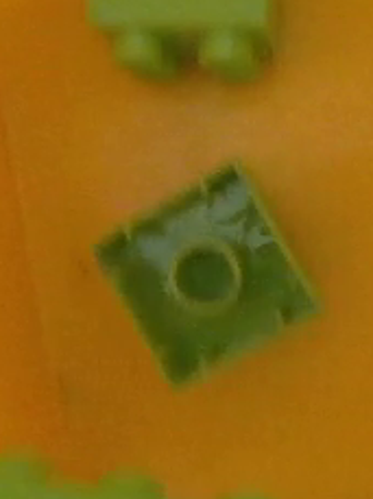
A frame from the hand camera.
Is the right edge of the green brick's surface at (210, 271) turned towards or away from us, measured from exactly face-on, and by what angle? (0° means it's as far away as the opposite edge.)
4 deg towards us.
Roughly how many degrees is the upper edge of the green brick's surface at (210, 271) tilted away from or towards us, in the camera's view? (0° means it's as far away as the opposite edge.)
5 deg towards us.
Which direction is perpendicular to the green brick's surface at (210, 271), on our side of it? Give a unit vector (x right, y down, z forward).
x=-0.10, y=0.06, z=-0.99
